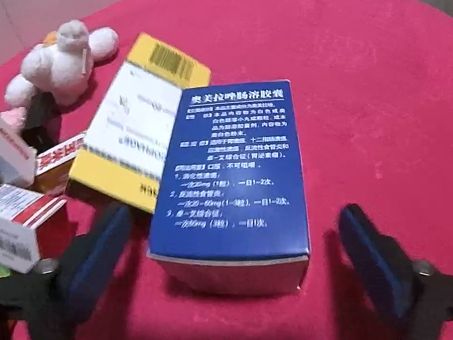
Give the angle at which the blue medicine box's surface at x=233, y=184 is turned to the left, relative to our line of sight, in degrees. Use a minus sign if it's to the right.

9

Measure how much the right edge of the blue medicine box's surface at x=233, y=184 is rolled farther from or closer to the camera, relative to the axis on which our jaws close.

8 degrees closer to the camera

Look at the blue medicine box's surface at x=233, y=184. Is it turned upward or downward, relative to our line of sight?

upward

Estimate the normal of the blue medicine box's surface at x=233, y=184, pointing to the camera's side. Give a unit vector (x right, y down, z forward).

x=-0.15, y=-0.56, z=-0.82

